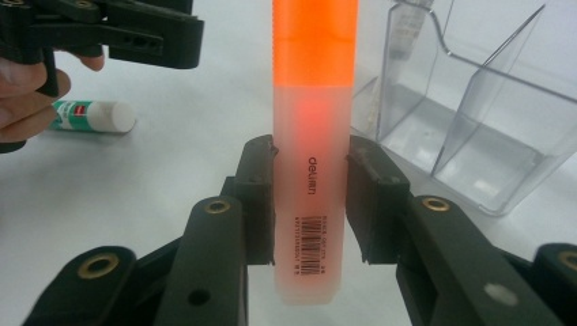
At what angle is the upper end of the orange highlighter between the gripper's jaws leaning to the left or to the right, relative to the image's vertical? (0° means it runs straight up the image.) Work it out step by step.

Ends: upper column 316, row 0; lower column 308, row 305
Result: 1 degree right

